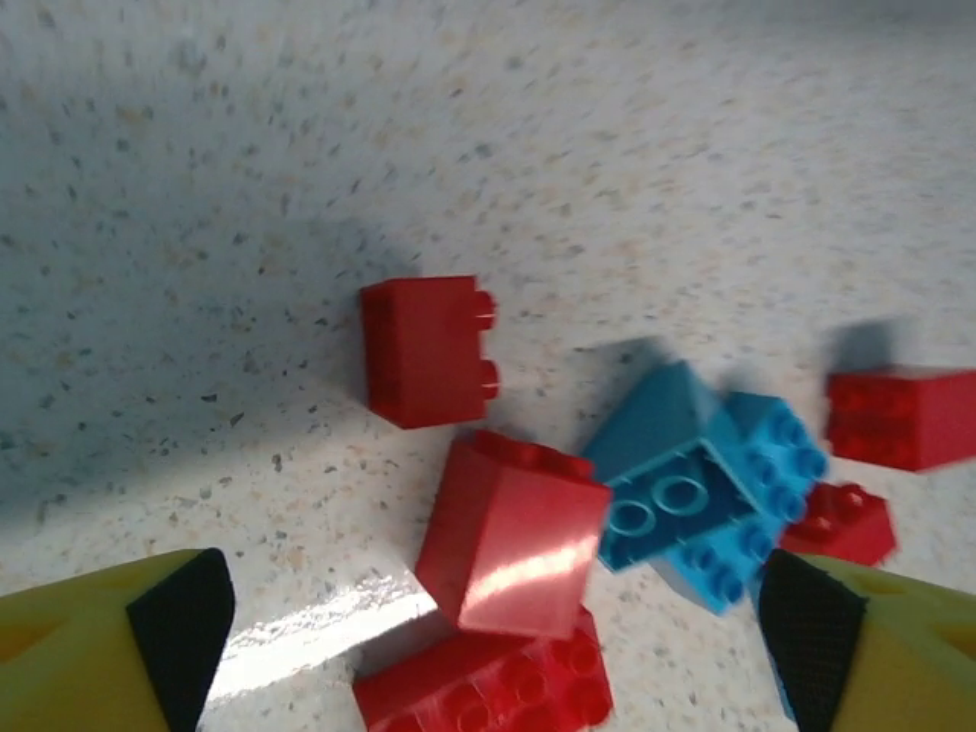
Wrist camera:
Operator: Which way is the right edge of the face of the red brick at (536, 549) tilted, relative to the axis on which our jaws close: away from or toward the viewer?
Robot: away from the viewer
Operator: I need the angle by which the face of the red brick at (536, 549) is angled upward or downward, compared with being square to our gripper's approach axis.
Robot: upward by 25 degrees
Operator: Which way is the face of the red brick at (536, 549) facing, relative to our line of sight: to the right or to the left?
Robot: to the right
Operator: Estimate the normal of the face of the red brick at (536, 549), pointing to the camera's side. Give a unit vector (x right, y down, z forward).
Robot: x=0.37, y=0.04, z=-0.93
